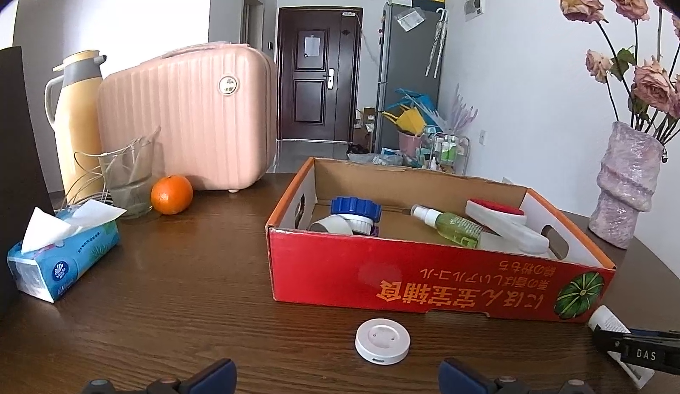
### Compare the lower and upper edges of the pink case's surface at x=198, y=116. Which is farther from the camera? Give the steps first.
Normal (right, down, forward): (0.01, 0.37, -0.93)
Result: lower

